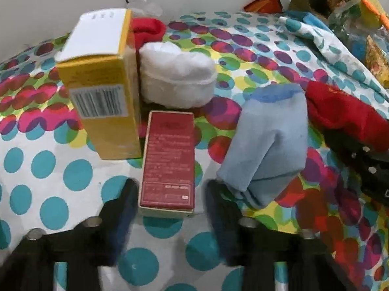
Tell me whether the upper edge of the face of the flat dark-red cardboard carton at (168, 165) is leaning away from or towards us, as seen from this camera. away
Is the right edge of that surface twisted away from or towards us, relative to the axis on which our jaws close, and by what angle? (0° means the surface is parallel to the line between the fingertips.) away by 1°
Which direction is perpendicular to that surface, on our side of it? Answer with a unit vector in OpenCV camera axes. x=0.13, y=-0.48, z=-0.87
